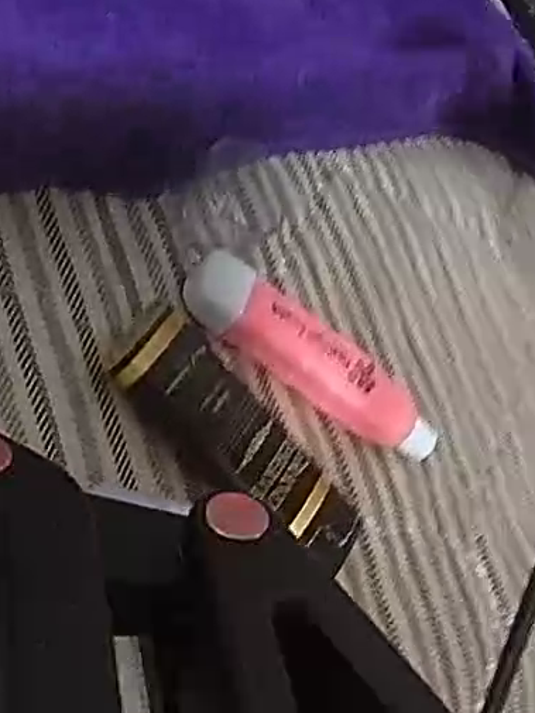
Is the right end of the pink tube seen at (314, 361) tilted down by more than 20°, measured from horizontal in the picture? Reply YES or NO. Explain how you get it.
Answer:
Ends: right (431, 453); left (192, 269)
Result: YES
